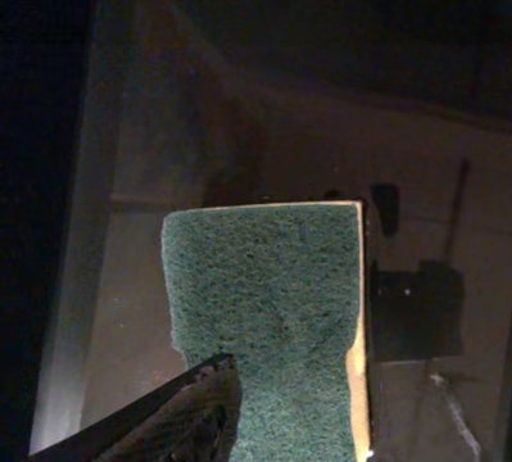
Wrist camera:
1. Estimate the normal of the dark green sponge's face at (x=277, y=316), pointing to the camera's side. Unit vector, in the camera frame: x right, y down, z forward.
(-0.28, -0.01, -0.96)
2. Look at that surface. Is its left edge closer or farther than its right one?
farther
